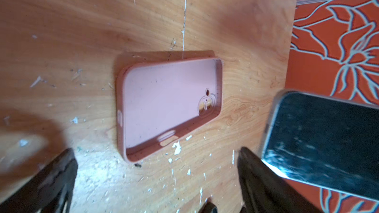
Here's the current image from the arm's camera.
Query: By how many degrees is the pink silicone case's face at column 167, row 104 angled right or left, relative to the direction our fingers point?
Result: right by 42 deg
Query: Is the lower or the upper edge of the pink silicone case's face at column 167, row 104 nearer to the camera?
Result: the upper edge
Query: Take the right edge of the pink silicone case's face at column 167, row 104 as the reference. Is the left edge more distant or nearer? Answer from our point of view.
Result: nearer
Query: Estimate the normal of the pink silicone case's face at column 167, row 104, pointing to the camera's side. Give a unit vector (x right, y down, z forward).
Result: (0.80, 0.24, -0.55)
